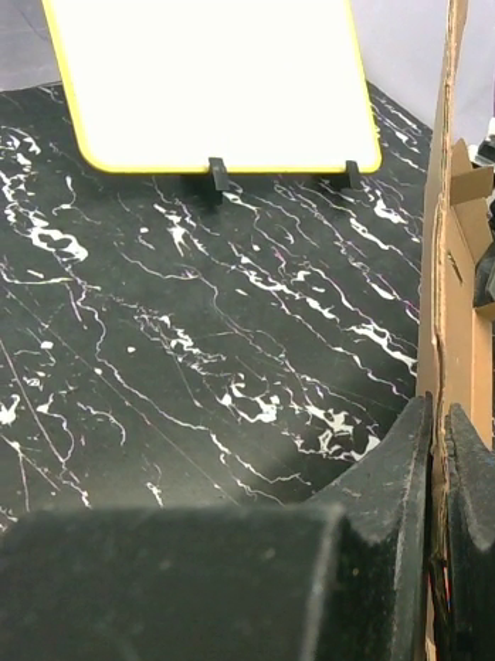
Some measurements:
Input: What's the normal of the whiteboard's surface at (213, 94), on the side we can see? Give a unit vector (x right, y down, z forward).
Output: x=0.38, y=-0.12, z=-0.92
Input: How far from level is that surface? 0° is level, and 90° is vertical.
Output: 33 degrees
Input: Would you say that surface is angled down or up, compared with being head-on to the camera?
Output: up
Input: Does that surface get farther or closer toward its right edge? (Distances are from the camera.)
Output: farther
